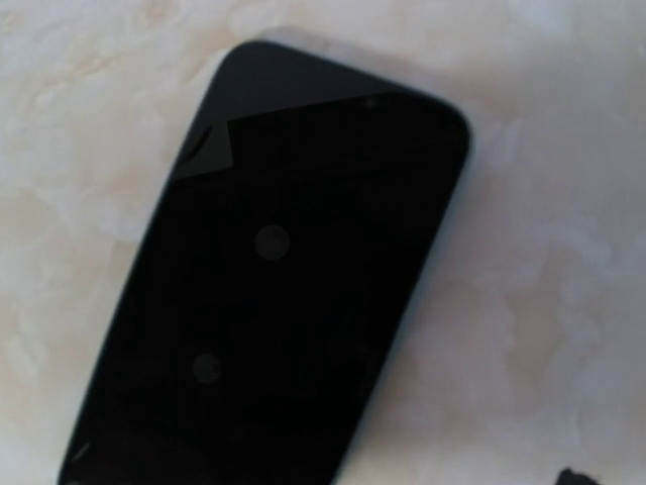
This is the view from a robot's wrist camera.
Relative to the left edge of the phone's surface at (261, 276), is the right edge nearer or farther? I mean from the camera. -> Nearer.
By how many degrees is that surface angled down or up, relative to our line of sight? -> Up by 2°.
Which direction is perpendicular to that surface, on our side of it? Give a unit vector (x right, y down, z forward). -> x=-0.17, y=-0.10, z=-0.98
